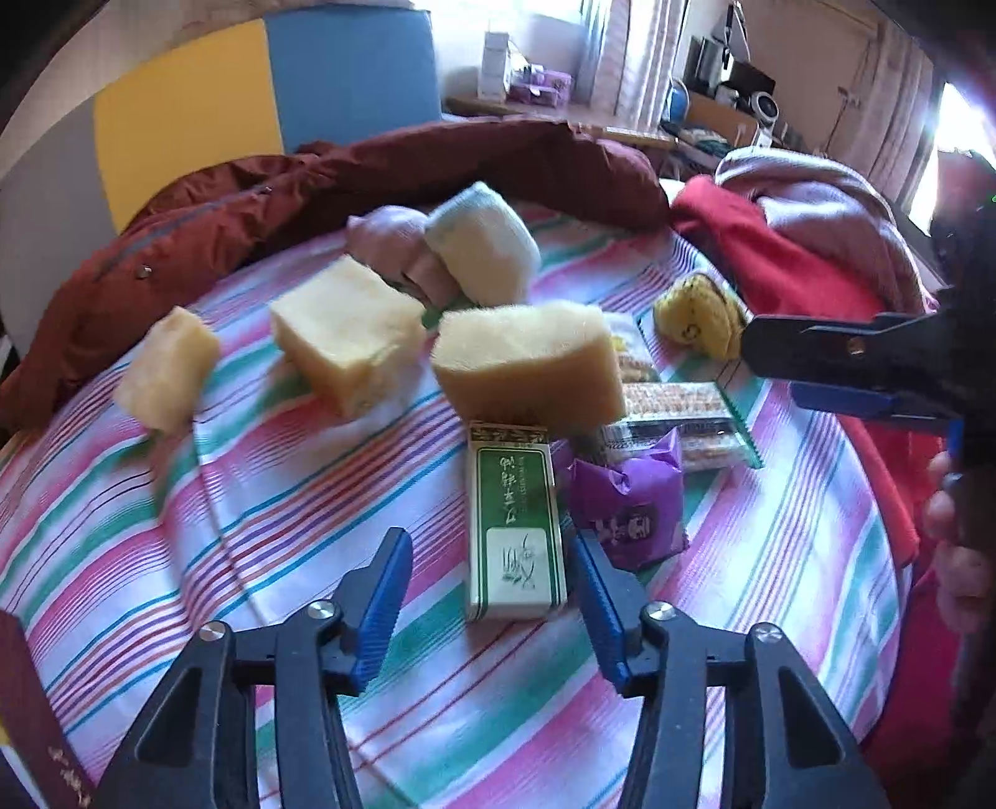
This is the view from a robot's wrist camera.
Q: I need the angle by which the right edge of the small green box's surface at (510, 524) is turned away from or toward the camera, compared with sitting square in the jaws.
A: away by 5°
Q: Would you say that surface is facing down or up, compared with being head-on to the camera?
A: up
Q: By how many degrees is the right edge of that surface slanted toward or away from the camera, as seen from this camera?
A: away by 9°
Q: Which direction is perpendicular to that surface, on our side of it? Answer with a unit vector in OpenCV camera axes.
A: x=0.12, y=-0.64, z=-0.76
